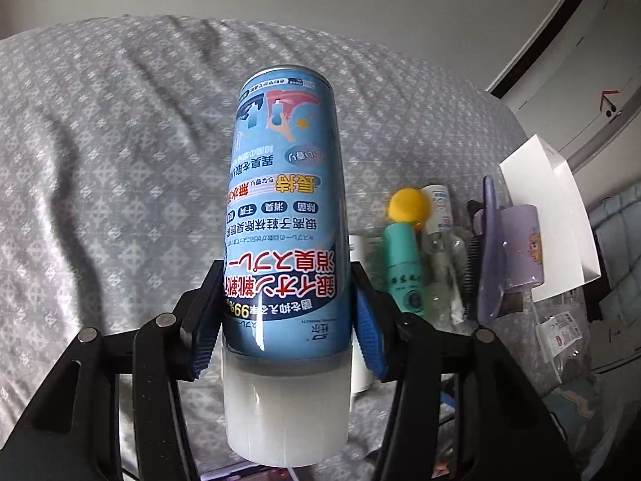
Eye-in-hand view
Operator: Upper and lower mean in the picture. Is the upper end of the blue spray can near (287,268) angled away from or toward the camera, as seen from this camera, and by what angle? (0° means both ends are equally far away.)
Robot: 5° away from the camera.
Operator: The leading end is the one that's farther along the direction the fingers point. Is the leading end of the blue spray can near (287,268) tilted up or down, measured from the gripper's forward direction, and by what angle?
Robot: 57° up.
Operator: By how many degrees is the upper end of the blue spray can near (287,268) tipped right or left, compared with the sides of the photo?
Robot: 0°.
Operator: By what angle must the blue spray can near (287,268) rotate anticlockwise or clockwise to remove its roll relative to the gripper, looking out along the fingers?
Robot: 0°.
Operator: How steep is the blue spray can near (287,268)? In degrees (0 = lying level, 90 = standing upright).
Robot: 8°.
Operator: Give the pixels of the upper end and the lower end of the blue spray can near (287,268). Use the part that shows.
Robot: (287,65) and (286,466)
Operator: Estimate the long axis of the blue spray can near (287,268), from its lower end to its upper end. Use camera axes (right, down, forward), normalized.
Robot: x=-0.03, y=-0.99, z=0.15
